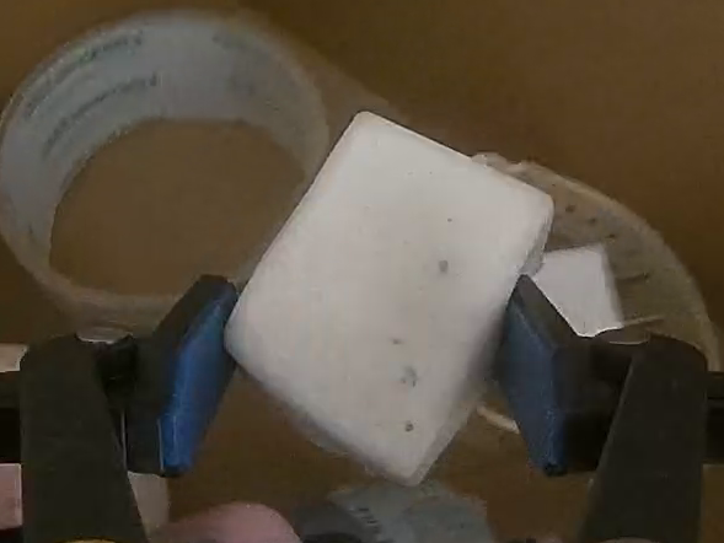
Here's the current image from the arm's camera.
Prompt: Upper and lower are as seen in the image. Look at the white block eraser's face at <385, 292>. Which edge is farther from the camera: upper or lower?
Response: The upper edge.

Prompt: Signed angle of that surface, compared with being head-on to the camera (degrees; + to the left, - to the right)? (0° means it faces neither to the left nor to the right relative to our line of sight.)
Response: 7

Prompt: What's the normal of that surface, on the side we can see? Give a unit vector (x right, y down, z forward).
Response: [-0.14, -0.30, -0.94]

